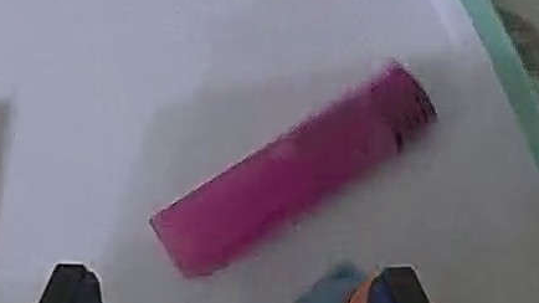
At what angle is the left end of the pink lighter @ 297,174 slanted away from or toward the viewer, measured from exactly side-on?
toward by 9°
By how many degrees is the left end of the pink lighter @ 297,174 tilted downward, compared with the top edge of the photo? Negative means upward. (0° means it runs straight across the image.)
33
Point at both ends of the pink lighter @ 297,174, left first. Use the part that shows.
168,256 and 424,89
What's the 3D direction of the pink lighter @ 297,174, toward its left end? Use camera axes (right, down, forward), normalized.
[-0.83, 0.53, -0.14]
